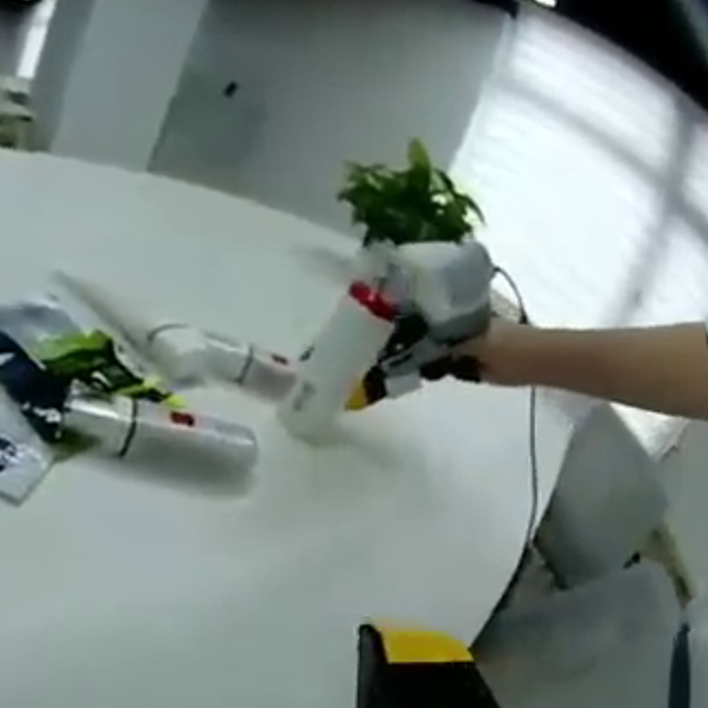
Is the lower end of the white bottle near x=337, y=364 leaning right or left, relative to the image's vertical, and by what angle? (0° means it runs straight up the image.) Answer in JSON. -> {"direction": "left", "degrees": 31}
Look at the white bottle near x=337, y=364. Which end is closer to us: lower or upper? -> The upper end
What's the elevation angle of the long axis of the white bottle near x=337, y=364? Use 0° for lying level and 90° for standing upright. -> 89 degrees
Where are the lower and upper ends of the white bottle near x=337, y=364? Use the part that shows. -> x=292, y=434 and x=379, y=292
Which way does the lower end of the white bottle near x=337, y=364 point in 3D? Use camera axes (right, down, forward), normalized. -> x=-0.53, y=0.80, z=0.28
